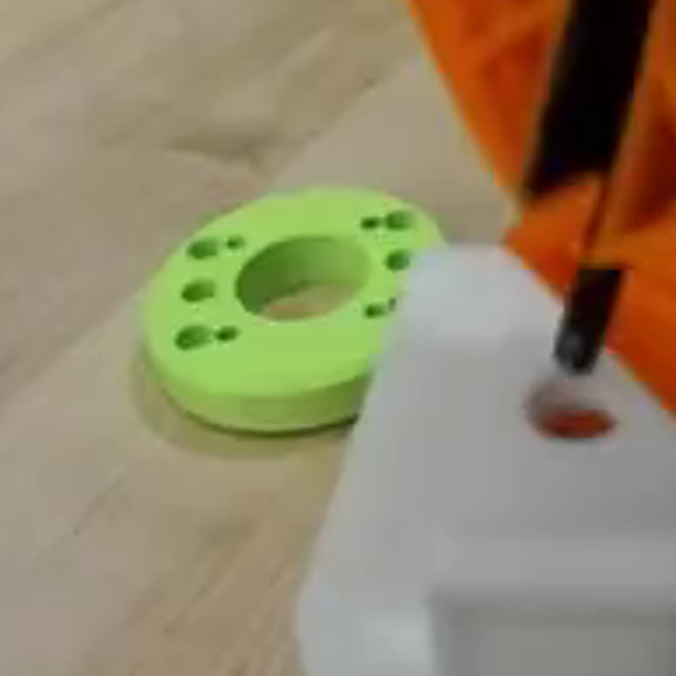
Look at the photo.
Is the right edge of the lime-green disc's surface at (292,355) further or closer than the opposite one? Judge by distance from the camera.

closer

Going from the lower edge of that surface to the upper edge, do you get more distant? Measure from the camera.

yes

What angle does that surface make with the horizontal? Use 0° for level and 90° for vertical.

0°

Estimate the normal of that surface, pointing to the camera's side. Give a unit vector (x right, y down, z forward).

[-0.16, -0.70, -0.70]

